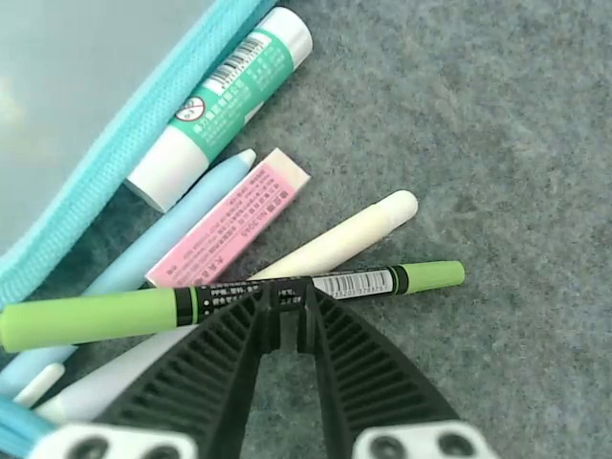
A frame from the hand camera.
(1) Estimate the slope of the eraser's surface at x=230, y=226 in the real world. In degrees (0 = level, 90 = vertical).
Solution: 3°
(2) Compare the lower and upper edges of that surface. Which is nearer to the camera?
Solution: lower
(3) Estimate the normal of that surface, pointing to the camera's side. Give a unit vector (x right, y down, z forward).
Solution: [0.22, -0.20, -0.95]
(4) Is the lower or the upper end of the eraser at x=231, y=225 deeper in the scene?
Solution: upper
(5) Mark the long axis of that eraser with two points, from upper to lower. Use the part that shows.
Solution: x=295, y=160 and x=163, y=294
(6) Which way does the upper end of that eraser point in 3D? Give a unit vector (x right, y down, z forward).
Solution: [0.64, -0.71, 0.29]
